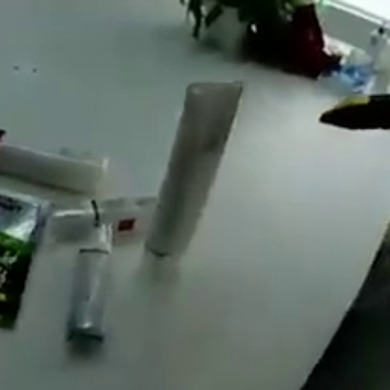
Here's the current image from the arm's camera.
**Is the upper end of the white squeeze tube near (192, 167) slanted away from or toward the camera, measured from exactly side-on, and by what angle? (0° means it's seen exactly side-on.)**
31 degrees toward.

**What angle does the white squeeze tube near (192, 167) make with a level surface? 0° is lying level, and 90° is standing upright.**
87 degrees.

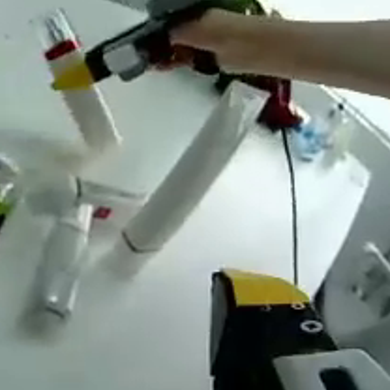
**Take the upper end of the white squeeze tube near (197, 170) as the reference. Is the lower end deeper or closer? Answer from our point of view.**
Deeper.

